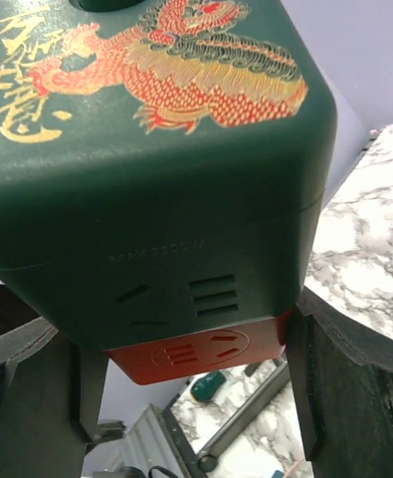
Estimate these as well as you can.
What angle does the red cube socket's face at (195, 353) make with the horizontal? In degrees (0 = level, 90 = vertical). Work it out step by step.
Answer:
Normal (right, down, forward): x=0.13, y=0.81, z=-0.57
Up: x=-0.70, y=-0.63, z=-0.32
Result: 65 degrees
